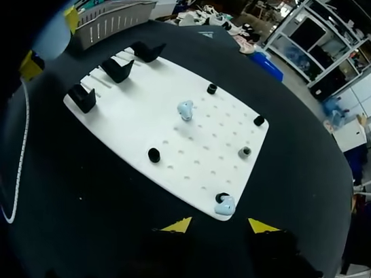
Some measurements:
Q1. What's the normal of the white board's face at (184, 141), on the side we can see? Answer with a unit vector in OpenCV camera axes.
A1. [0.13, -0.43, -0.89]

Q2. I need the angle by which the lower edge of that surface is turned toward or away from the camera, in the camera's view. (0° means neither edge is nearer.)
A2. 25° toward the camera

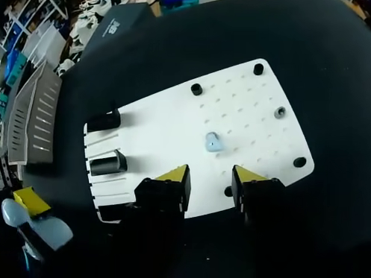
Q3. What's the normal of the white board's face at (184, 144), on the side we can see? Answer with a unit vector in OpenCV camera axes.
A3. [-0.27, -0.15, -0.95]

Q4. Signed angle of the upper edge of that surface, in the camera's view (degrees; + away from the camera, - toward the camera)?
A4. 7

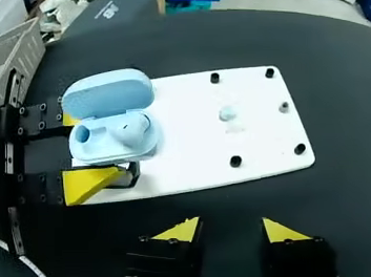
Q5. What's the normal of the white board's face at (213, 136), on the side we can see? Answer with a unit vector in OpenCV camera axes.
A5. [-0.08, -0.43, -0.90]

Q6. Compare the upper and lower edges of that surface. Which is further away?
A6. the upper edge

